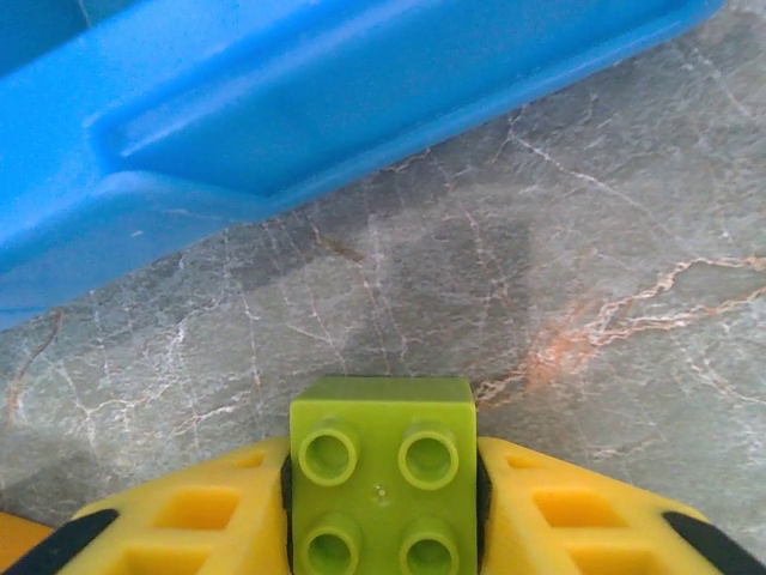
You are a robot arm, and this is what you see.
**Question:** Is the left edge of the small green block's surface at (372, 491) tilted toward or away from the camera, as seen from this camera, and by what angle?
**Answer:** away by 8°

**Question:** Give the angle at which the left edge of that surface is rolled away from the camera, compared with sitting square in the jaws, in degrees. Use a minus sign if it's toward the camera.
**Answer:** 5

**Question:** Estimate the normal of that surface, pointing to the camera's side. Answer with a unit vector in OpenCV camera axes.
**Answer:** x=-0.11, y=-0.01, z=-0.99

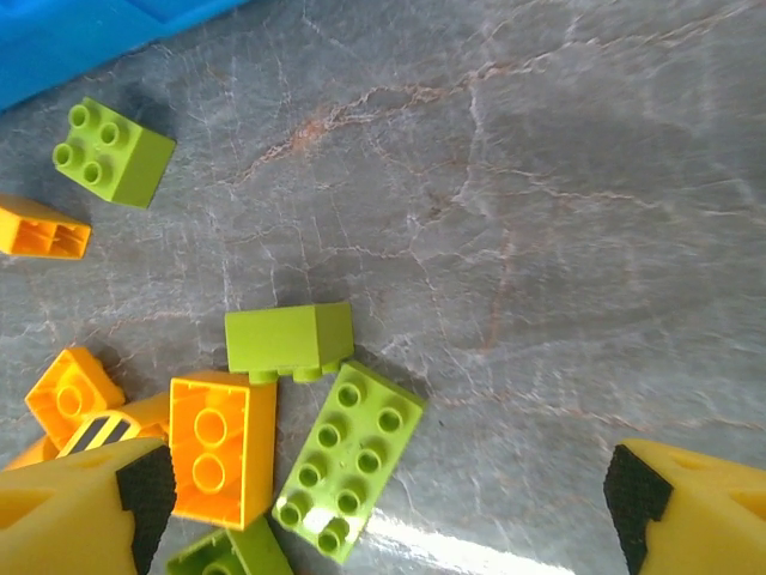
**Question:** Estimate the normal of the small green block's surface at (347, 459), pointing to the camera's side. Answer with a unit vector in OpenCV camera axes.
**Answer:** x=-0.27, y=-0.02, z=-0.96

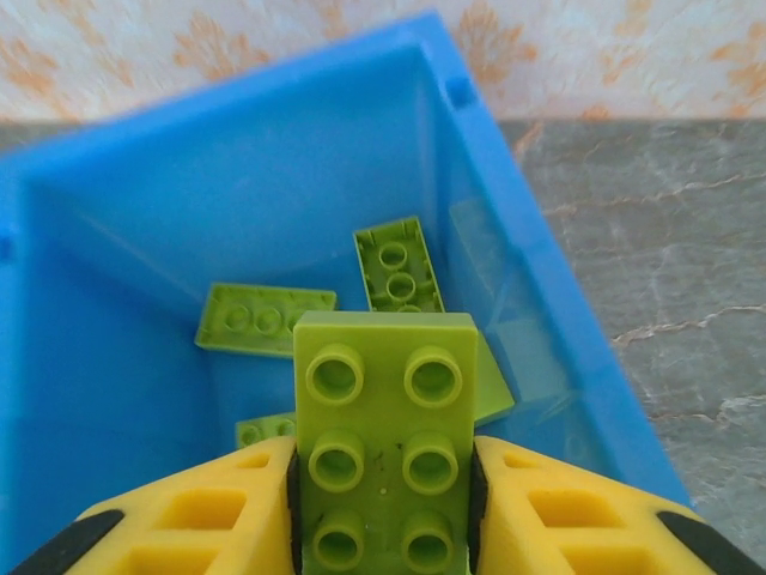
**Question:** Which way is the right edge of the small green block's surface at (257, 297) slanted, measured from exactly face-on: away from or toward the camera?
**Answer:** toward

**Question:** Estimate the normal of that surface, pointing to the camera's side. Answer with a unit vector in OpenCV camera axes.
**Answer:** x=-0.14, y=-0.33, z=-0.94

